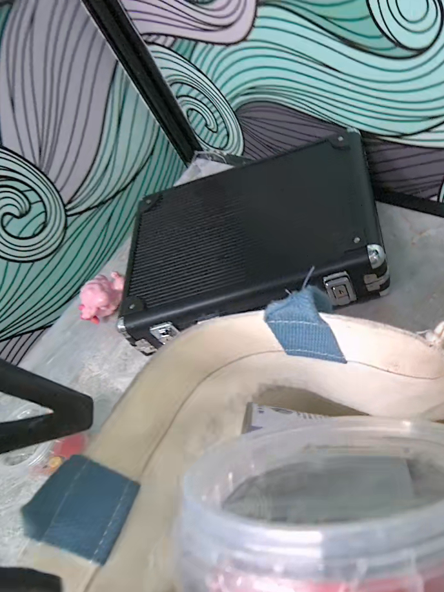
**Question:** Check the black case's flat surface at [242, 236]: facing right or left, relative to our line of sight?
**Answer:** left

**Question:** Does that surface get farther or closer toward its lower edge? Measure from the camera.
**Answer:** closer

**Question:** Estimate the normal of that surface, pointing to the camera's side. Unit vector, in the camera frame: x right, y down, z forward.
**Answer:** x=-0.44, y=-0.61, z=-0.66

